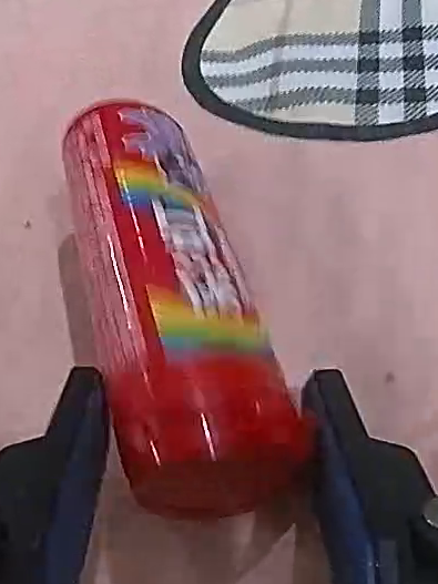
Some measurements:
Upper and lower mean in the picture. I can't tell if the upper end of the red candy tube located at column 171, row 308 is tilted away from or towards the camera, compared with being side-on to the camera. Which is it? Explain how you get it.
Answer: Ends: upper column 112, row 98; lower column 234, row 517
Axis, lower to upper (right, down, forward): [-0.27, -0.79, 0.55]
Result: away
